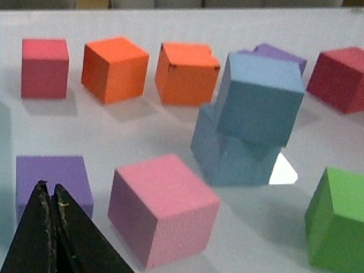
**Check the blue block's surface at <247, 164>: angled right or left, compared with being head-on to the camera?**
Right.

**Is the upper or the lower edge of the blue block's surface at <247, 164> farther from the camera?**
Lower.

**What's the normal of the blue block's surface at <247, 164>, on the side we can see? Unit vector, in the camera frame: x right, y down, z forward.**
[0.24, 0.63, -0.74]

